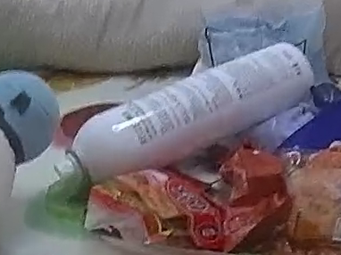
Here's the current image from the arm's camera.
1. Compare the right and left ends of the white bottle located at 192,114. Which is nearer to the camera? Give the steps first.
Ends: right 310,66; left 75,166
Axis, left to right (right, down, forward): (0.82, -0.36, 0.44)
Result: left
